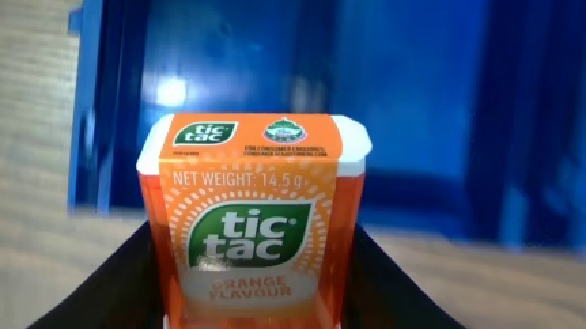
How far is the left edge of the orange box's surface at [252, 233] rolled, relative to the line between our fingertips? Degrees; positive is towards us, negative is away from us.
2

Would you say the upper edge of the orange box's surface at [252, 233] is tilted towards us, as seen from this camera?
Yes.

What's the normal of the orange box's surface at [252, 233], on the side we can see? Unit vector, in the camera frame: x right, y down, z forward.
x=0.07, y=0.56, z=-0.82

